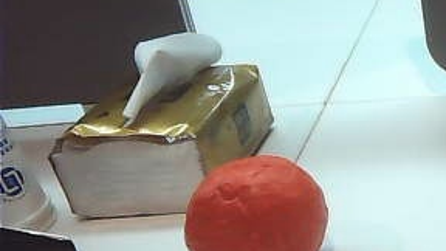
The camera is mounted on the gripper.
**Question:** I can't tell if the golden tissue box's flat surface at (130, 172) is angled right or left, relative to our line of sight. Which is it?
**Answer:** Left.

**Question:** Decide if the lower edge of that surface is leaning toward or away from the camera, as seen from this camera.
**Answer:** Away from the camera.

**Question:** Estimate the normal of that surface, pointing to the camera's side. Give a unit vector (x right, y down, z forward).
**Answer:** [-0.35, 0.41, -0.84]

